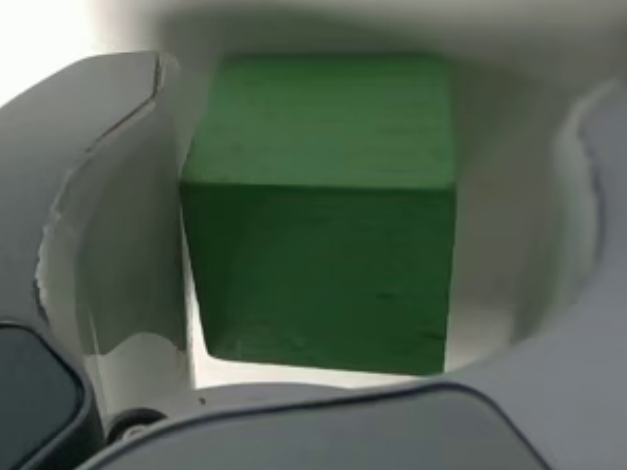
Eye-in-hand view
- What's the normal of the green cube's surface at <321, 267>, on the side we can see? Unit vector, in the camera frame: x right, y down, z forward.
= [-0.05, 0.59, -0.80]
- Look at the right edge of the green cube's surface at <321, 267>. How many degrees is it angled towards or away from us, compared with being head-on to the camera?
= Towards by 3°
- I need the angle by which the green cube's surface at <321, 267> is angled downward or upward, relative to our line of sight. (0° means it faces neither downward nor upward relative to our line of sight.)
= Down by 39°
